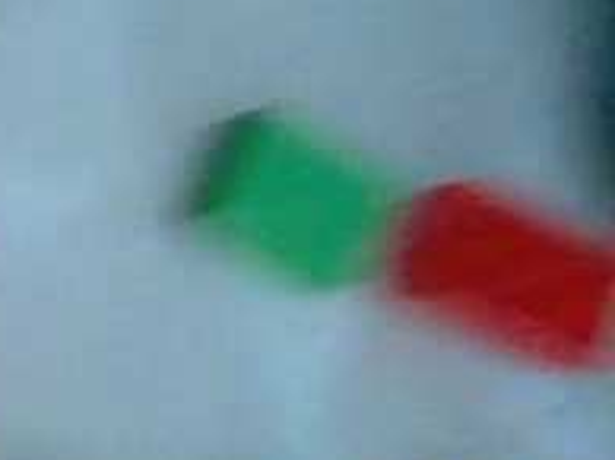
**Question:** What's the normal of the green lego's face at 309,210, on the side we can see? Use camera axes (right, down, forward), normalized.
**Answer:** [0.59, -0.06, -0.81]

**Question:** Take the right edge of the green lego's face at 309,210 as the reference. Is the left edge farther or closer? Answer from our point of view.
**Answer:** Closer

